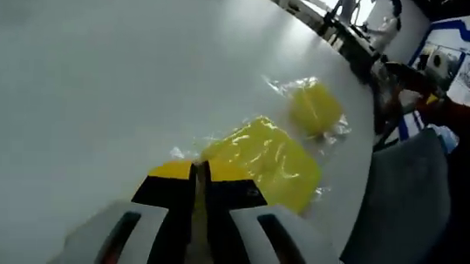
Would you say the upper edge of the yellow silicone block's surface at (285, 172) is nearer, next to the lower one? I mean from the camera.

no

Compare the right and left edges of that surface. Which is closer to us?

the left edge

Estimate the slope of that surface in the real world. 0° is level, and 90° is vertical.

6 degrees

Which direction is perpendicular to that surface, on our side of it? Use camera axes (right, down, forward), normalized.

(0.44, -0.41, -0.80)

